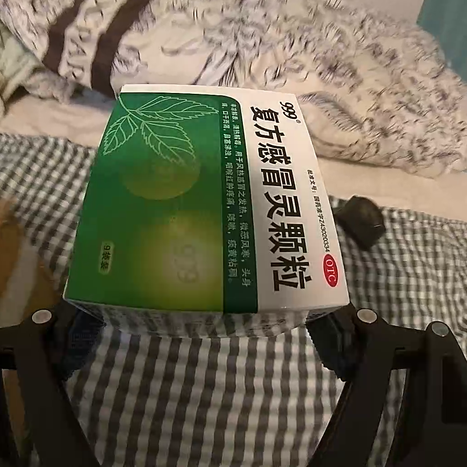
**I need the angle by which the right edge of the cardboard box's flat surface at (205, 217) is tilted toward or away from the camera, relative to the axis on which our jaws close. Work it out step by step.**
Normal (right, down, forward): x=0.19, y=-0.42, z=-0.89
Line between the fingertips: x=0.99, y=0.00, z=0.12
Result: 5 degrees away

